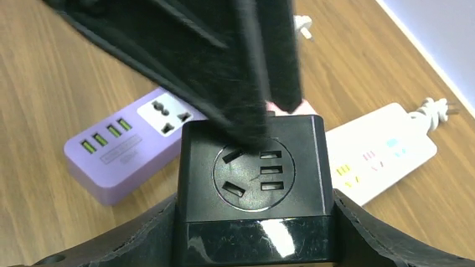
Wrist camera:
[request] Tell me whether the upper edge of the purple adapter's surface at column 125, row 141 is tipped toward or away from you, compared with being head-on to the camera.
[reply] Away
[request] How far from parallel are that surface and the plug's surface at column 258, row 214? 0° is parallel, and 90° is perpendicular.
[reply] 23 degrees
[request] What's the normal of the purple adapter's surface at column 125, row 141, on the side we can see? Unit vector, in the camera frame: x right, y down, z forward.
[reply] [0.28, -0.54, -0.79]
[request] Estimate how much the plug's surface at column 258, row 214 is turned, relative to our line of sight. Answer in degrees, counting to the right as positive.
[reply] -3
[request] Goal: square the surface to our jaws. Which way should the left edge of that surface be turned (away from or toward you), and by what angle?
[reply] 0 degrees
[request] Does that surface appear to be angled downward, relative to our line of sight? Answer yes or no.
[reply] No
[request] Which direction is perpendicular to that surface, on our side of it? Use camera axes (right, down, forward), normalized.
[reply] [-0.10, -0.45, -0.89]
